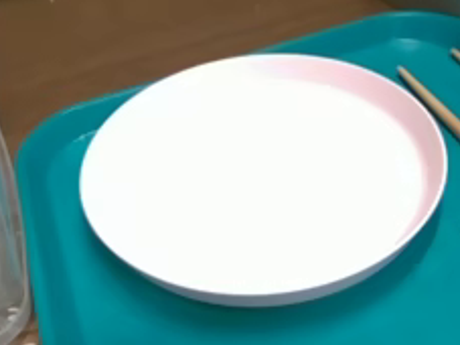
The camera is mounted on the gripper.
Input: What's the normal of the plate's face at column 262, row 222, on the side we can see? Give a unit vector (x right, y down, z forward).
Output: x=-0.08, y=-0.73, z=-0.68
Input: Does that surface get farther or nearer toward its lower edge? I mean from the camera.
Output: Nearer
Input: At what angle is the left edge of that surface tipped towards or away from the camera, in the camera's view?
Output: Away from the camera by 4 degrees
